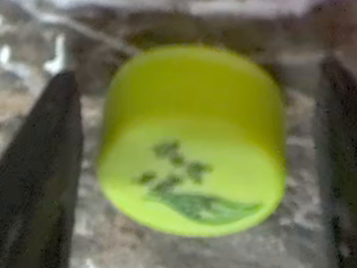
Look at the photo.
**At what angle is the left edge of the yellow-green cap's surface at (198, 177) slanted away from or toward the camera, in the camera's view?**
away by 4 deg

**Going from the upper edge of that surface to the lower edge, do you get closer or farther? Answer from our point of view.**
farther

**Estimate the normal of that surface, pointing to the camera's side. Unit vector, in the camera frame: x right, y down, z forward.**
(-0.06, 0.81, -0.59)

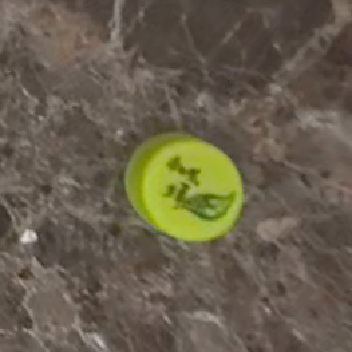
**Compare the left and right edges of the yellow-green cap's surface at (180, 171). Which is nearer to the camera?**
left

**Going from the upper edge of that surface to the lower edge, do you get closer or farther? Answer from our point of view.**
farther

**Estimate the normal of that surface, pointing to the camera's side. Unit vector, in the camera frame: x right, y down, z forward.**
(0.40, 0.17, -0.90)

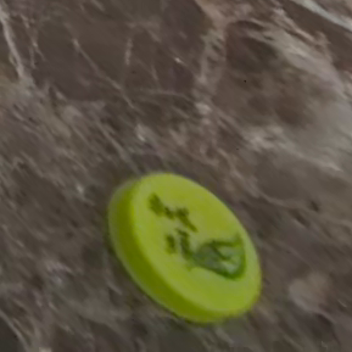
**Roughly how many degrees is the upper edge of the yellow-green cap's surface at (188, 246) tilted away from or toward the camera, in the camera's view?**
away by 16 deg

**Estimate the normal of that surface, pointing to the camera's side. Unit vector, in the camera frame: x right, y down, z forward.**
(0.48, -0.28, -0.83)

